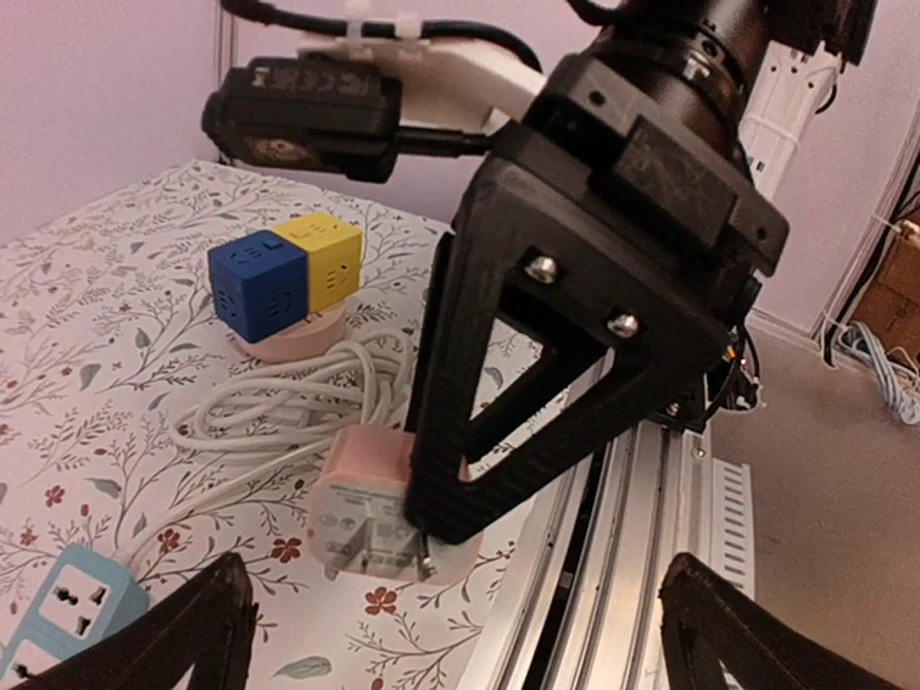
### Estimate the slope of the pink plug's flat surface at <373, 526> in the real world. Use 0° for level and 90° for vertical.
59 degrees

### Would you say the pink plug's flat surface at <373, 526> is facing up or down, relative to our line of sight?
down

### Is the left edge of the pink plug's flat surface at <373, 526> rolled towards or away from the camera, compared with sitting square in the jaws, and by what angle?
towards the camera by 5 degrees

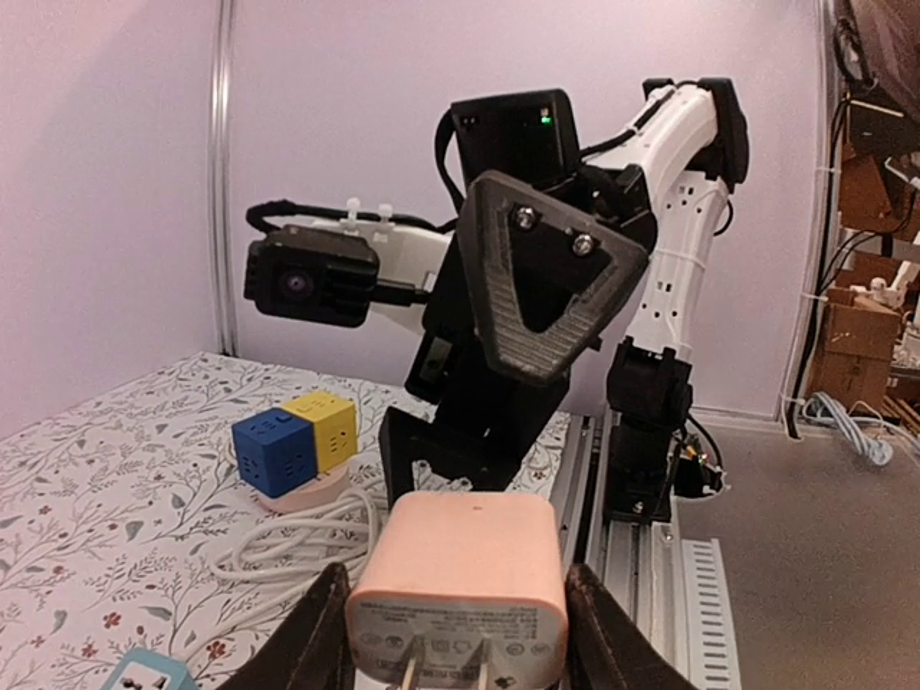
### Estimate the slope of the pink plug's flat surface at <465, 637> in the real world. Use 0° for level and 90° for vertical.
77 degrees

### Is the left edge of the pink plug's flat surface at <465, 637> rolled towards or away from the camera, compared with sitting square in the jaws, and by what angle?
away from the camera by 5 degrees

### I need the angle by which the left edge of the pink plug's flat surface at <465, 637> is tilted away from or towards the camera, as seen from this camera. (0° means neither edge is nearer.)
away from the camera by 5 degrees

